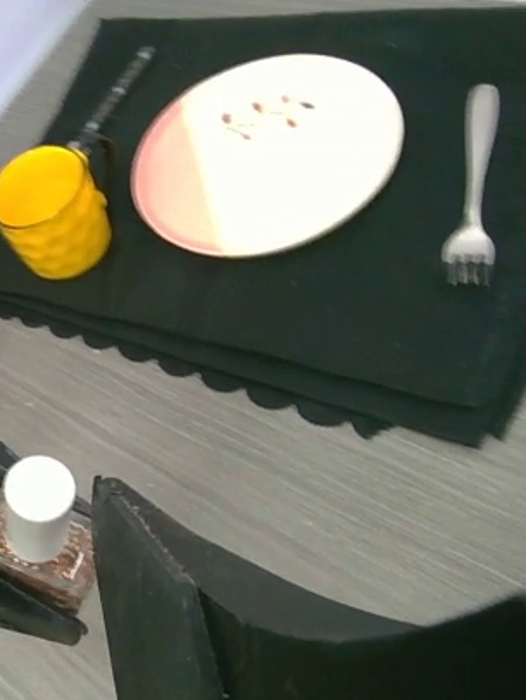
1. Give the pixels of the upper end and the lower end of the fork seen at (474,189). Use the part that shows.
(485,85) and (465,286)
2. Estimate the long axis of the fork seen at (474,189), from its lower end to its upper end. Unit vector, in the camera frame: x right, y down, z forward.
[0.14, -0.87, 0.47]
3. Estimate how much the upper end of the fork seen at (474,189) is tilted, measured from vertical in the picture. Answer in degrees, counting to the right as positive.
6
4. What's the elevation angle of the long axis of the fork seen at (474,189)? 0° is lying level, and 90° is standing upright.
2 degrees
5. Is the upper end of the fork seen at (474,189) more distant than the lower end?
yep
